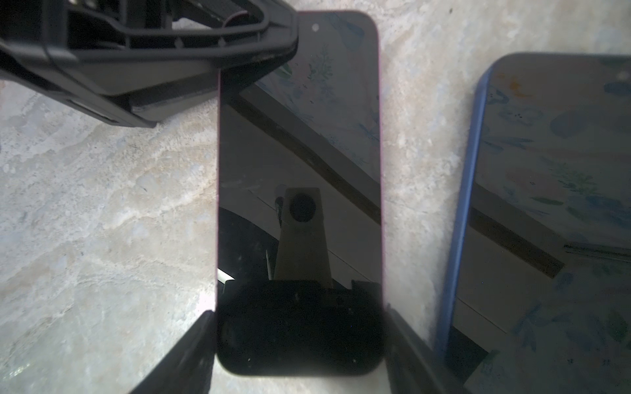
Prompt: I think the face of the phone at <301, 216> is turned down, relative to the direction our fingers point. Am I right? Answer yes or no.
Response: no

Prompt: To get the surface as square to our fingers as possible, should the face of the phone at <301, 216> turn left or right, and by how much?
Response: turn it 4 deg right

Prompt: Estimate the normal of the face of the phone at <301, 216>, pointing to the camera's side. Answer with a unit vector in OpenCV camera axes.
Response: x=0.03, y=-0.10, z=-0.99

